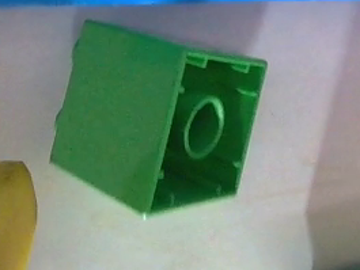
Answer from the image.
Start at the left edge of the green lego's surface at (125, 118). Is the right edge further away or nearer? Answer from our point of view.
Nearer
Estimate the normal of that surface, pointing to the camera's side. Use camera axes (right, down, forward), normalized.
(-0.65, 0.03, -0.76)
